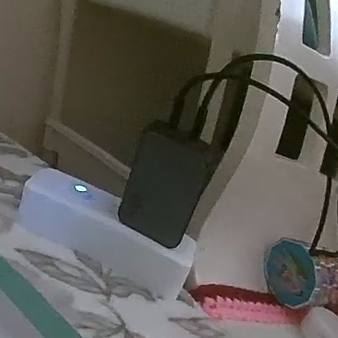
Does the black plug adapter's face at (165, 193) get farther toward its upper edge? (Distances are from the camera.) nope
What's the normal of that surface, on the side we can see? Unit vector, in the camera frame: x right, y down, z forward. [-0.11, 0.29, -0.95]
